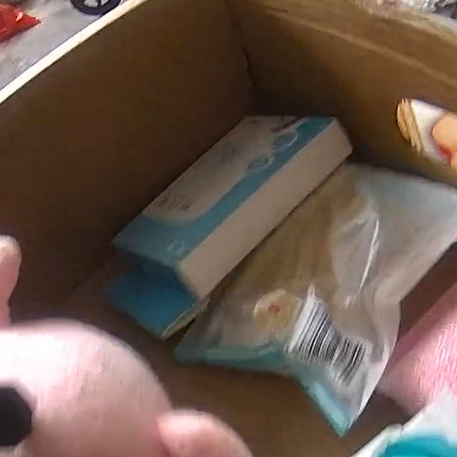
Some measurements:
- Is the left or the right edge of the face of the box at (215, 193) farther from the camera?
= left
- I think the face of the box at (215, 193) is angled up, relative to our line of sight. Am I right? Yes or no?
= yes
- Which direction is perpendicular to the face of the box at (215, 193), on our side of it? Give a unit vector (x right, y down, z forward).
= (-0.36, -0.70, -0.62)
